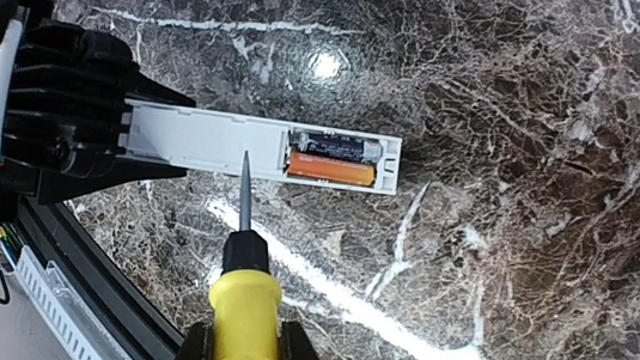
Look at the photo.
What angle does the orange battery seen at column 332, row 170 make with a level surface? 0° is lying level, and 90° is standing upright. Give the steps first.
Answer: Ends: left column 289, row 162; right column 375, row 177
Axis, right to left (right, down, forward): x=-0.96, y=-0.16, z=-0.24
Up: x=-0.36, y=-0.04, z=-0.93
Result: 35°
